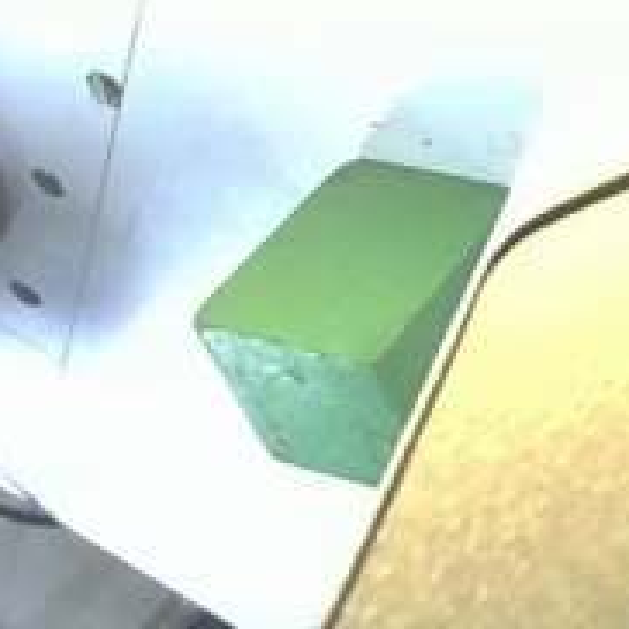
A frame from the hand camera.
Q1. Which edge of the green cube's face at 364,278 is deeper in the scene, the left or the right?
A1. the left edge

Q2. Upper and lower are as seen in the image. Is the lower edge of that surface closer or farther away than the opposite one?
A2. closer

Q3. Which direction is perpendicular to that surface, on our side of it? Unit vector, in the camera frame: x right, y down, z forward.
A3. [-0.37, -0.65, -0.66]

